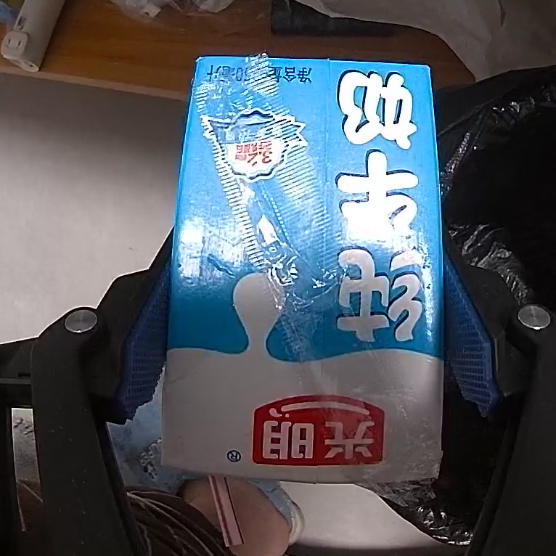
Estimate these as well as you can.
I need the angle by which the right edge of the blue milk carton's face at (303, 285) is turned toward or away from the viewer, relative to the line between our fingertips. 1 degree toward the viewer.
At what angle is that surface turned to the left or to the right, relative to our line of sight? 0 degrees.
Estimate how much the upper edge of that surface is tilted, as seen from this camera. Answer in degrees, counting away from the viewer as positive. 4
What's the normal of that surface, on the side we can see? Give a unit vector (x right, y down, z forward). [-0.06, -0.09, -0.99]
